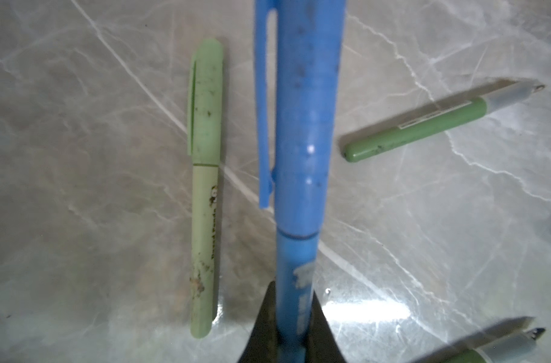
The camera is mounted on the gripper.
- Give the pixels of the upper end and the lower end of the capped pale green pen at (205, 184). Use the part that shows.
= (204, 36) and (206, 337)
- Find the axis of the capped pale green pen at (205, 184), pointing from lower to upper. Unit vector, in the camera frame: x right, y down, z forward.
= (0.00, -1.00, -0.02)
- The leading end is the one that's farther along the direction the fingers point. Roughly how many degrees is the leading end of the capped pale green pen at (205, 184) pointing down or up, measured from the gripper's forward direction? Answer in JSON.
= {"direction": "up", "degrees": 64}
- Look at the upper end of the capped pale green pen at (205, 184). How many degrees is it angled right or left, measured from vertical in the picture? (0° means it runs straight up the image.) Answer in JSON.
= {"direction": "none", "degrees": 0}
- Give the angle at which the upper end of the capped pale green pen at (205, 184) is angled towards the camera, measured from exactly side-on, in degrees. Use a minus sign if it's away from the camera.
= 3
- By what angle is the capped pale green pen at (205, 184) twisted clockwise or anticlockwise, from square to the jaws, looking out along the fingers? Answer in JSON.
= {"direction": "none", "degrees": 0}
